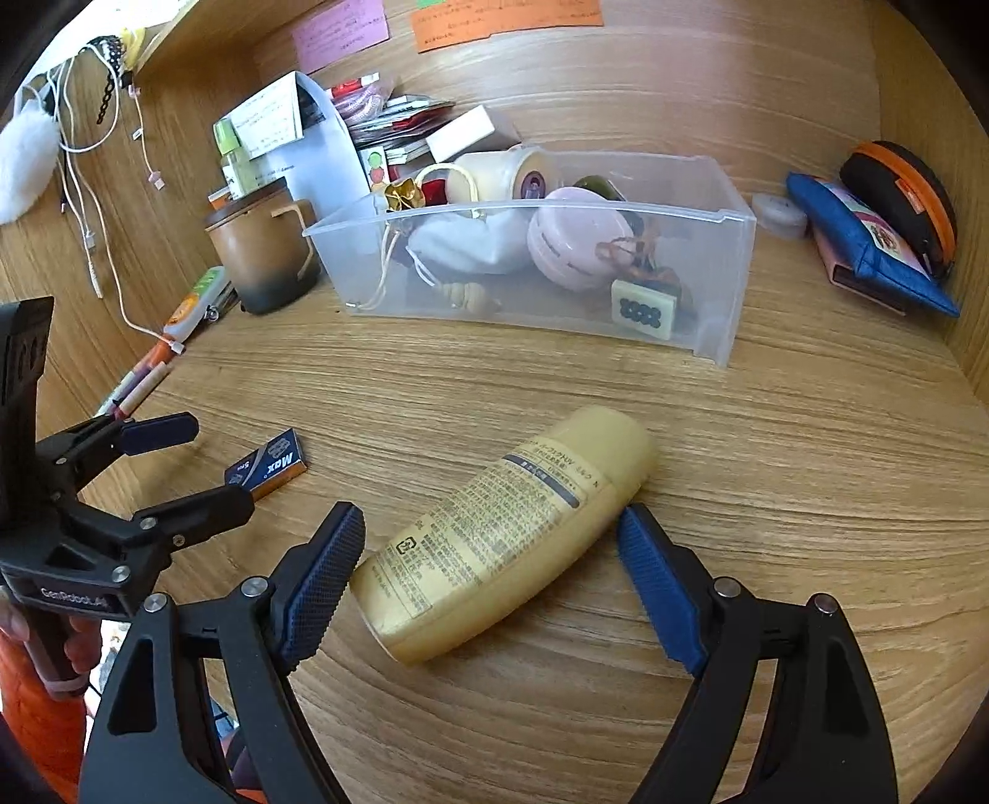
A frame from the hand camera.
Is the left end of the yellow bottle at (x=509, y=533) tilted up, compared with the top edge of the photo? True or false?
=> false
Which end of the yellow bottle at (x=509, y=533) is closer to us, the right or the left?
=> left
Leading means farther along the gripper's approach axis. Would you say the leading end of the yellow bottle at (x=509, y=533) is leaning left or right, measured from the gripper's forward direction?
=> right
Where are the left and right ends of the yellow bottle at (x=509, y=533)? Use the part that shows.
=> (x=373, y=636) and (x=636, y=417)
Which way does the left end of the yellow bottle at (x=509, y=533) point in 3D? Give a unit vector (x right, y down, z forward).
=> x=-0.76, y=0.54, z=-0.37
